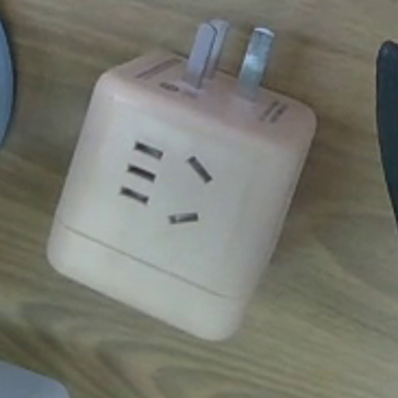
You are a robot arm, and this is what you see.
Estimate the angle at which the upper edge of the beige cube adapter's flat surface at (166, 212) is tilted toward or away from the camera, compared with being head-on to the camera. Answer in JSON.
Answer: {"direction": "toward", "degrees": 17}
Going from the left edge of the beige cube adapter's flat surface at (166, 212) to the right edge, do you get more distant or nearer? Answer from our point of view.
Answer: Nearer.
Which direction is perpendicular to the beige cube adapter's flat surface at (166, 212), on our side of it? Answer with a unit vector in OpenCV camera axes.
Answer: (-0.22, 0.27, -0.94)
